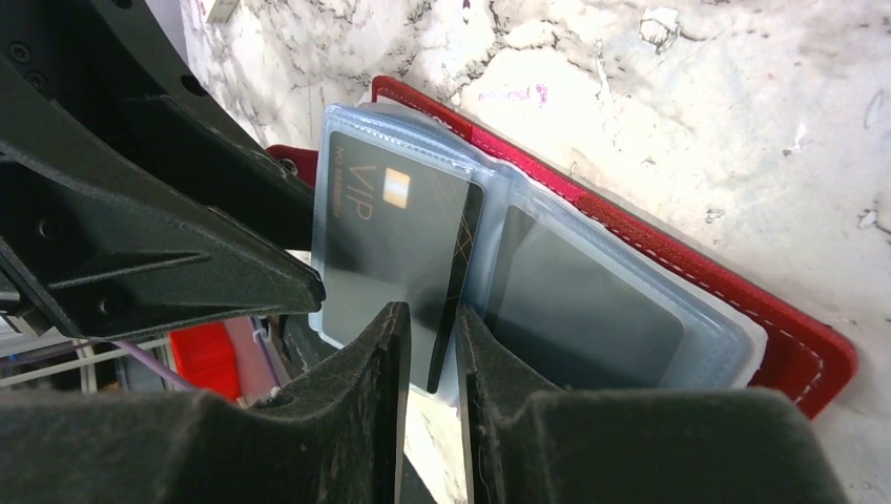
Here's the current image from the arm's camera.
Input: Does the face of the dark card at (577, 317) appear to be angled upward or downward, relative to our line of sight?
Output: Downward
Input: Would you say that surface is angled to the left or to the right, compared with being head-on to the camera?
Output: To the left
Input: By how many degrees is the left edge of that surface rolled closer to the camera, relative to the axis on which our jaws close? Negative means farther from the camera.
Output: -51
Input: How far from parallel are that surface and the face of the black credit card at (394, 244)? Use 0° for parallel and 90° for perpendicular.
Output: 23°
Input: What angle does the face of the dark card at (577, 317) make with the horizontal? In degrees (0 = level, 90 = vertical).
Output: 2°
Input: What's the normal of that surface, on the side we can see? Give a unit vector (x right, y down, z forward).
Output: x=-0.79, y=0.21, z=-0.58
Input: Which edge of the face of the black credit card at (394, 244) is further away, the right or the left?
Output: The left edge
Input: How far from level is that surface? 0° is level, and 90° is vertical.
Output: 26°
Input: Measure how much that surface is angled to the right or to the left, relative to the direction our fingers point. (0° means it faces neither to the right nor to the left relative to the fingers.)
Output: To the left by 31°
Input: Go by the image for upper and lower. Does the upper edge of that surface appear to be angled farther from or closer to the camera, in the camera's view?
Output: Closer to the camera
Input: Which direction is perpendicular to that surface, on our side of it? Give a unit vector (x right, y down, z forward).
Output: x=-0.49, y=0.37, z=-0.79
